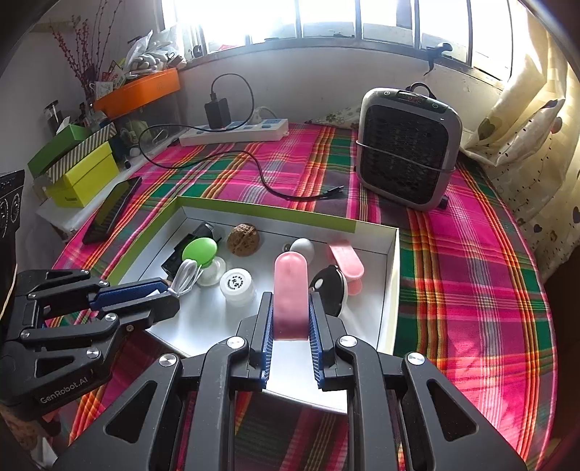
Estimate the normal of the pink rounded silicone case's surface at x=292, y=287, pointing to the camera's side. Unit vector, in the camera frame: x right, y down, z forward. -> [-0.06, -0.60, -0.80]
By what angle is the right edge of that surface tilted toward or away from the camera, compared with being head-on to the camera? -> 3° toward the camera
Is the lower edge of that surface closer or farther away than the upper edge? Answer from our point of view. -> closer
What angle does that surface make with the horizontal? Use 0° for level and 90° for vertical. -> 7°
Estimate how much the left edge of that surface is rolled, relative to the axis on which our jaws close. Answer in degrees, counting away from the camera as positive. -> 4
